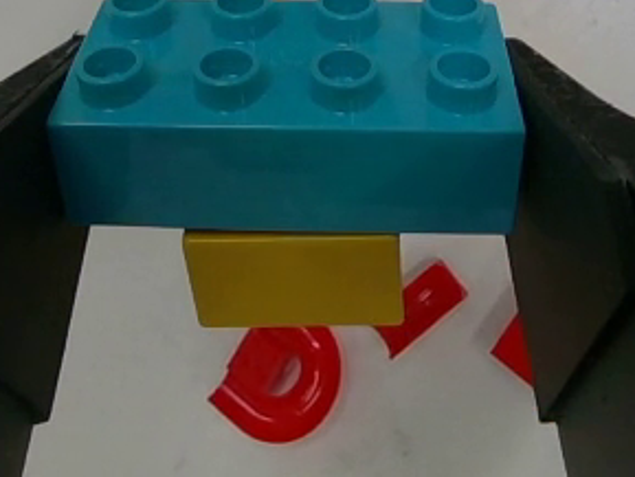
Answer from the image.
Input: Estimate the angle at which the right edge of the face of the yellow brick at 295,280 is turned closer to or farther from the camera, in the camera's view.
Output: 5° closer.
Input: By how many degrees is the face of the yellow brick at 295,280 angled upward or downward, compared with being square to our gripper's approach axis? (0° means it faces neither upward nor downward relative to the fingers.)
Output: 20° up.
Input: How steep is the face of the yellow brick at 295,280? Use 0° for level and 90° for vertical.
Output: 45°.
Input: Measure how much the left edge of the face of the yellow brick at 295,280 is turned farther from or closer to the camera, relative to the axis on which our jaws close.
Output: 2° farther.
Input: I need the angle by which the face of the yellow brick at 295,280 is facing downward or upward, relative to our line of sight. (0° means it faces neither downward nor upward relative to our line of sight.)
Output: 52° down.
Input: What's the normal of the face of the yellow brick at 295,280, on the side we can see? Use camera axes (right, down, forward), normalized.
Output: (-0.04, 0.76, -0.65)
